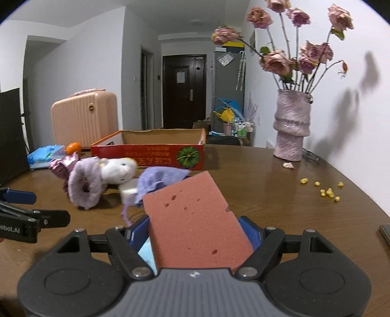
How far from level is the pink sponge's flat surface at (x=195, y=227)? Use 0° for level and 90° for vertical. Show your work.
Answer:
Normal (right, down, forward): [-0.19, -0.78, -0.59]
Up: [0.01, -0.95, -0.32]
Result: 22 degrees
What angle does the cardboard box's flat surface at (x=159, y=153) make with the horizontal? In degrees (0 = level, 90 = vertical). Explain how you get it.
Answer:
Normal (right, down, forward): [-0.04, 0.37, -0.93]
Up: [0.01, -0.95, -0.32]
Result: 87 degrees
